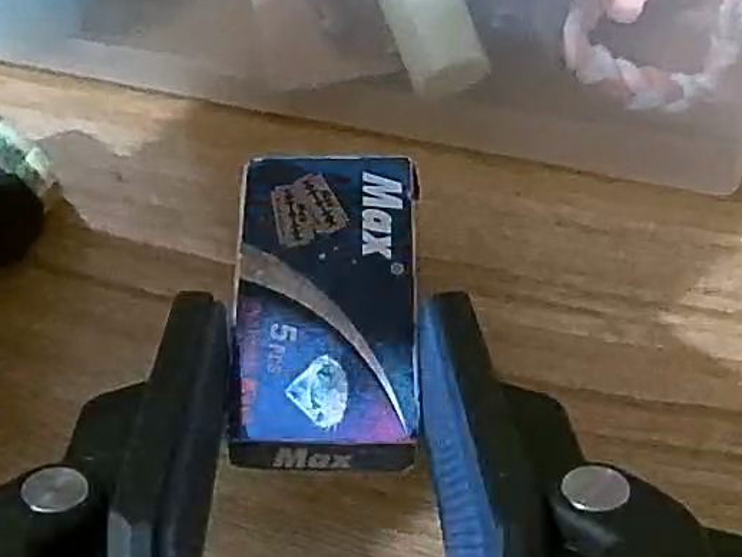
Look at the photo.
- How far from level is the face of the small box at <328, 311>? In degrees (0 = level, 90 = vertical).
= 8 degrees
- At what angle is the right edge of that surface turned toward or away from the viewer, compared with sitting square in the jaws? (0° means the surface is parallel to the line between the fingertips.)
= toward the viewer by 2 degrees
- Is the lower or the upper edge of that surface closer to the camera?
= the lower edge
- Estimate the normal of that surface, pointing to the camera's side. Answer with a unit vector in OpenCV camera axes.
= x=0.02, y=-0.42, z=-0.91
